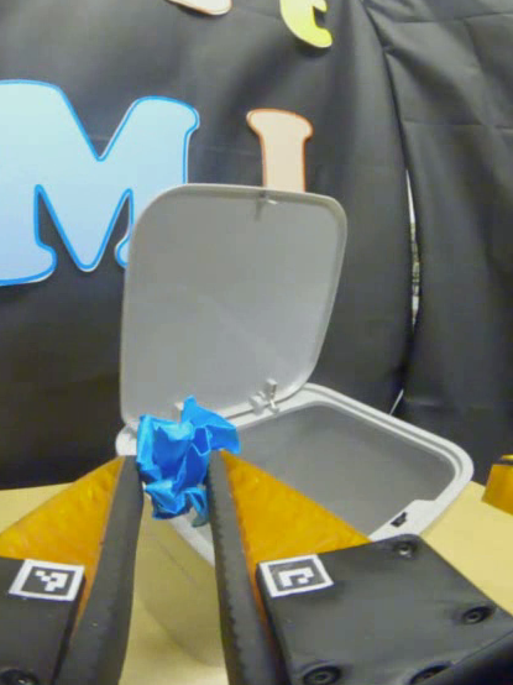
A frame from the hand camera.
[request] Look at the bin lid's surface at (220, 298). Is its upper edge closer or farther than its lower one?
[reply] closer
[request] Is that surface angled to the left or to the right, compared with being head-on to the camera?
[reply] to the right
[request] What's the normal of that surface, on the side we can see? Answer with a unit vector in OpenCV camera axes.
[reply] x=0.62, y=0.43, z=-0.66
